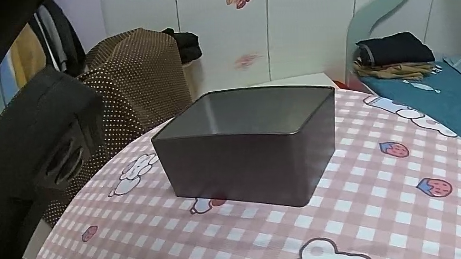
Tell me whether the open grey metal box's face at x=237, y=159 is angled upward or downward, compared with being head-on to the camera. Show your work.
Normal (right, down, forward): (-0.48, 0.49, -0.72)
Result: Downward
